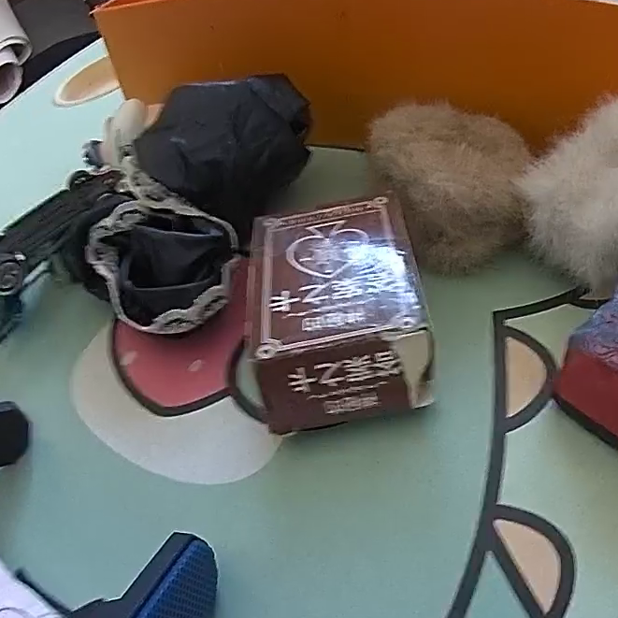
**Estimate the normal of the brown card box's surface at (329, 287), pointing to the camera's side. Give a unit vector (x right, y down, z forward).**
x=-0.24, y=-0.69, z=-0.68

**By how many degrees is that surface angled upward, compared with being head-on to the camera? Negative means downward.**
47

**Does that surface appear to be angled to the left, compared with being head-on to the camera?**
Yep

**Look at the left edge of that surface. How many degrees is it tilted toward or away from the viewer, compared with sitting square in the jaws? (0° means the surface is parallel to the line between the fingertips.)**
3° away from the viewer

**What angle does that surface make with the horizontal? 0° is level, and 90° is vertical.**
3°

